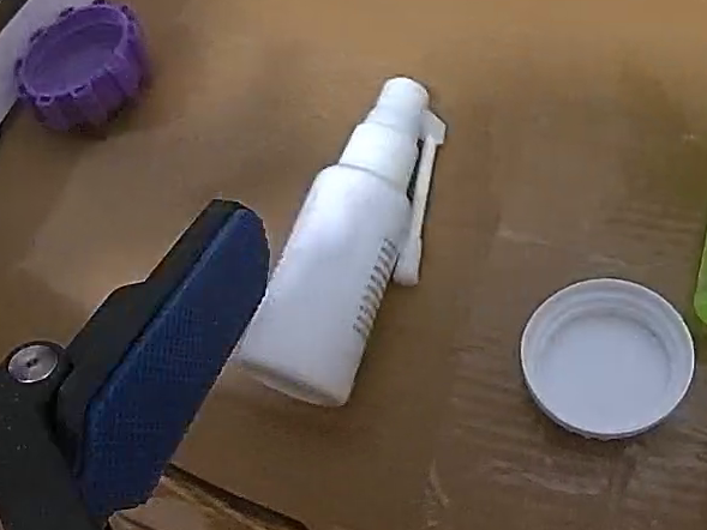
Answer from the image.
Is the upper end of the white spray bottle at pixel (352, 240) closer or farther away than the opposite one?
Farther away
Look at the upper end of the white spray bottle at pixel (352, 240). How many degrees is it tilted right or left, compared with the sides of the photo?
Right by 23 degrees
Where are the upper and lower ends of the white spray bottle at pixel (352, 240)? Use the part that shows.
(422, 84) and (287, 396)
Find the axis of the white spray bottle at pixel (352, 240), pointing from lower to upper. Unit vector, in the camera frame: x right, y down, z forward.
(0.36, -0.83, 0.43)
